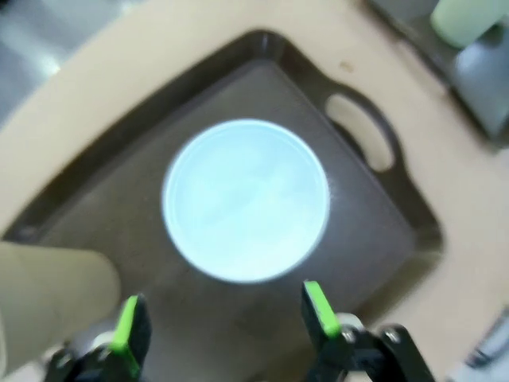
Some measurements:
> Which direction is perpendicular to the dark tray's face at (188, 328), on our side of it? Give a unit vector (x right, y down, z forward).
[0.01, -0.13, -0.99]
